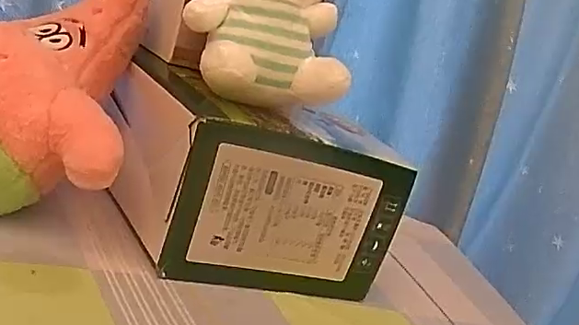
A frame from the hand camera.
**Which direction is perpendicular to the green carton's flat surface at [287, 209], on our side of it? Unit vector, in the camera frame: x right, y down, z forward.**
(0.47, 0.37, -0.80)

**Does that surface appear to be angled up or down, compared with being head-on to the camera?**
down

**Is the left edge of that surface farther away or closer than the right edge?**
closer

